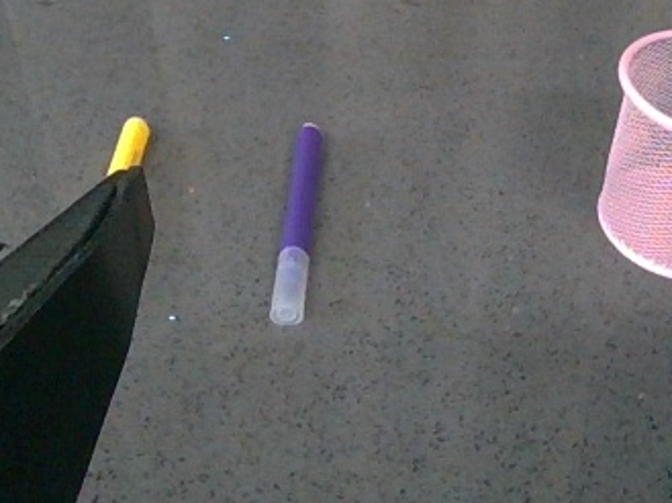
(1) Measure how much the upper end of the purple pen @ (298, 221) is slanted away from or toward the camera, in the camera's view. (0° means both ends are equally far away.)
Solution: Away by 45 degrees.
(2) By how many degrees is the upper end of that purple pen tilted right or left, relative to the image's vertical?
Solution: Right by 8 degrees.
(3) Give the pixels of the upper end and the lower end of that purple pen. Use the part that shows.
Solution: (312, 123) and (284, 324)
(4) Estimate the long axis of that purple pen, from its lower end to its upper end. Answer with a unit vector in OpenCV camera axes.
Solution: [0.06, -0.74, 0.67]
